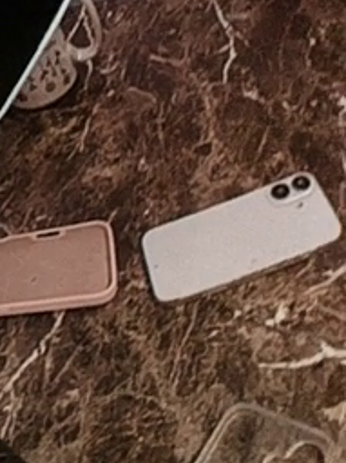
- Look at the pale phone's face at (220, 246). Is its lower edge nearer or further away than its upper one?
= Nearer.
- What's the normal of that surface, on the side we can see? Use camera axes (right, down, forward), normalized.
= (-0.17, -0.65, -0.74)
